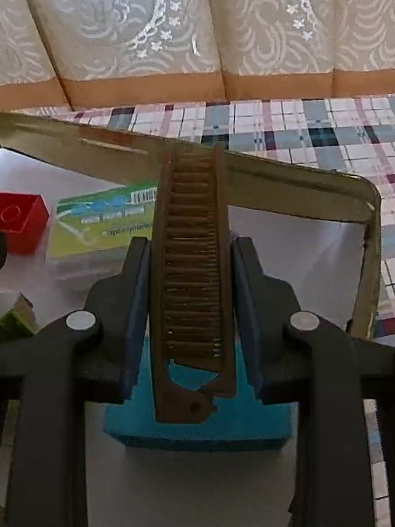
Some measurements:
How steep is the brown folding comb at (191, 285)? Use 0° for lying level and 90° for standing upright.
11 degrees
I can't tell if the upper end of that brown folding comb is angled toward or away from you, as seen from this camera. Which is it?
Away from me
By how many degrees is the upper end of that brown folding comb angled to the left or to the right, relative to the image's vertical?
To the left by 1 degree
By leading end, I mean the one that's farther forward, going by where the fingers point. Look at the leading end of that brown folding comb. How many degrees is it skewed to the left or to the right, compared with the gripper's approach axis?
0 degrees
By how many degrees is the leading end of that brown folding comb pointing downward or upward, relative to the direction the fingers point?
Upward by 33 degrees
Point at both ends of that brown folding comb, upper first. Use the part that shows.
(190, 144) and (193, 423)
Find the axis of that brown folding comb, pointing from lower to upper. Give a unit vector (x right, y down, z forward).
(-0.02, -0.91, 0.42)
